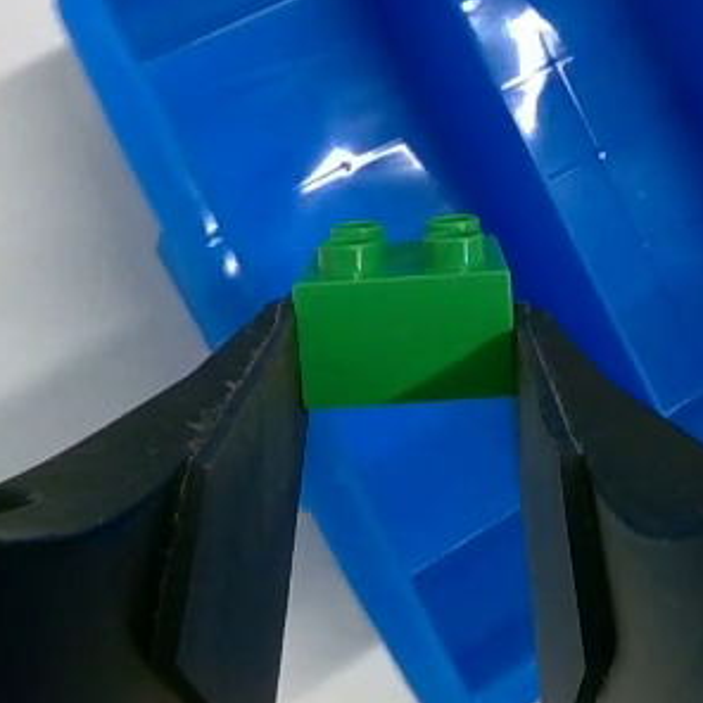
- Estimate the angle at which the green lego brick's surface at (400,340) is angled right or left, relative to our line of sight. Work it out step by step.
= Normal (right, down, forward): (-0.09, 0.27, -0.96)
Result: Left by 2 degrees
